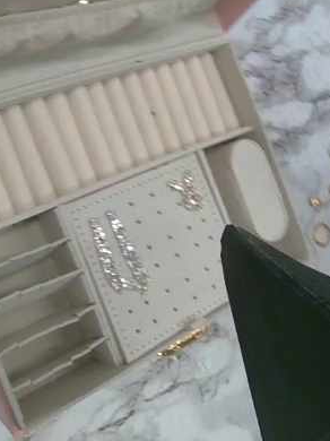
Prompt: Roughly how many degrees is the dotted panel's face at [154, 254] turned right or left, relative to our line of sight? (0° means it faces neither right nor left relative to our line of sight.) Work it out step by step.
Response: Normal (right, down, forward): (0.54, -0.14, -0.83)
Result: 32° right

